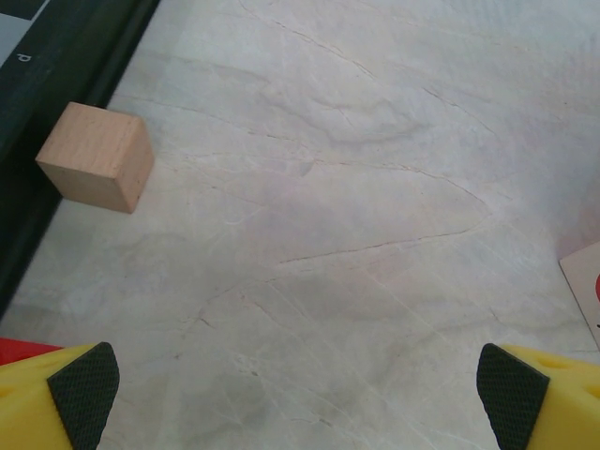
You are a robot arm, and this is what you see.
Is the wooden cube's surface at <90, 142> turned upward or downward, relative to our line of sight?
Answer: upward
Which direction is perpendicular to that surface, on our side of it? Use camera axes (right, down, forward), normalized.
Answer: [0.21, -0.36, -0.91]
